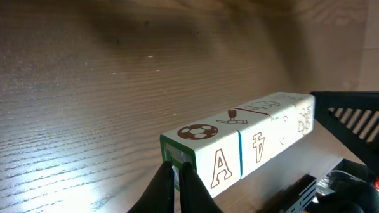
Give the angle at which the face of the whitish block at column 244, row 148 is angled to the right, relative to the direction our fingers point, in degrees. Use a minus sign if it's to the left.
36
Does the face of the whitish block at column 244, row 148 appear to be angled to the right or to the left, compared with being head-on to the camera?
Right
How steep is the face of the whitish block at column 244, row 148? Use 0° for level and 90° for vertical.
1°
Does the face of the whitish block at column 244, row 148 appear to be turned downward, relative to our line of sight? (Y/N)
Y
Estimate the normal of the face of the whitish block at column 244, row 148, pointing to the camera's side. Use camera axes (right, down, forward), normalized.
x=0.62, y=0.15, z=-0.77
